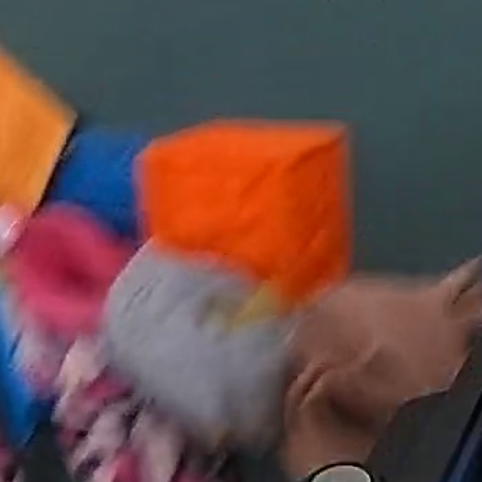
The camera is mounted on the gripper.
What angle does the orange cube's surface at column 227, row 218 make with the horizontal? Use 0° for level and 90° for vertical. 57°
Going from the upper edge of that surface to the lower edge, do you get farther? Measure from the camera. yes
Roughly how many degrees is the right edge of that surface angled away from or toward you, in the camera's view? 22° toward me
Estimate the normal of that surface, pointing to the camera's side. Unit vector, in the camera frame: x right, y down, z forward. x=-0.36, y=0.25, z=-0.90
